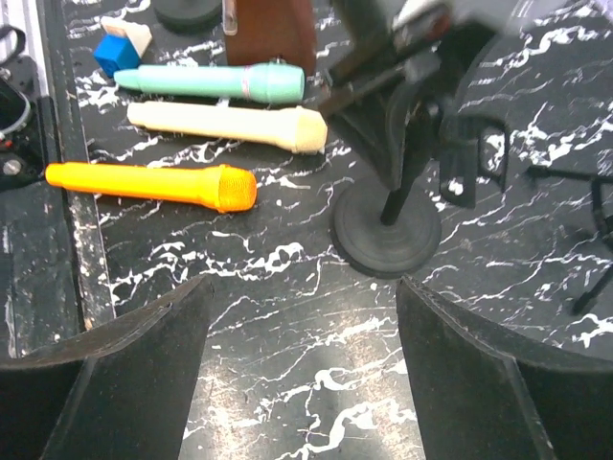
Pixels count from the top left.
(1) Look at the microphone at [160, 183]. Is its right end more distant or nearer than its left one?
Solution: nearer
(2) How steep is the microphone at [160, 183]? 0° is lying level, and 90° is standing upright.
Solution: 5°
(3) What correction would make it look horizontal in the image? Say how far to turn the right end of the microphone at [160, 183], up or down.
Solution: turn it 5° up
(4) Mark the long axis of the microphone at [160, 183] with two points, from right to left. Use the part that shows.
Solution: [256, 191] and [45, 174]
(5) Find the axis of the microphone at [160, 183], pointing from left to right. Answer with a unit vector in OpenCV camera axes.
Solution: (0.98, 0.10, -0.17)
